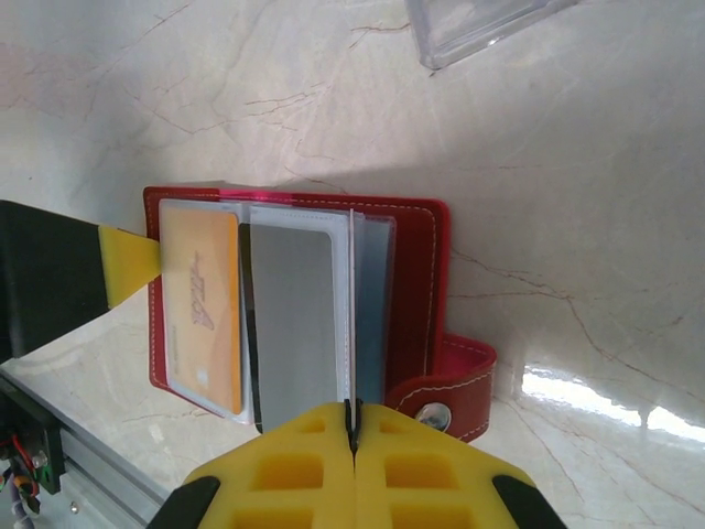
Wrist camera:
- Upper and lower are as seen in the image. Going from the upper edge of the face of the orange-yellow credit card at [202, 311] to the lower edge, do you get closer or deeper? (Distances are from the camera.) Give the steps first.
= Normal (right, down, forward): (-0.62, 0.13, -0.77)
Result: deeper
